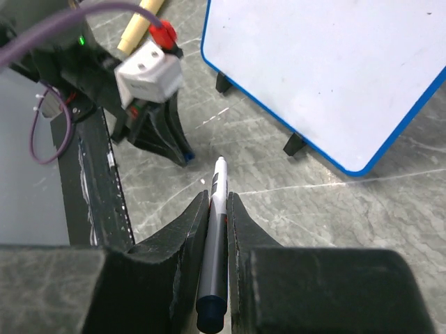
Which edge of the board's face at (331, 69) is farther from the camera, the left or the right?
The left edge
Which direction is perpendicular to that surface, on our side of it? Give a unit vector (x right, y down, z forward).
[-0.76, 0.32, -0.56]
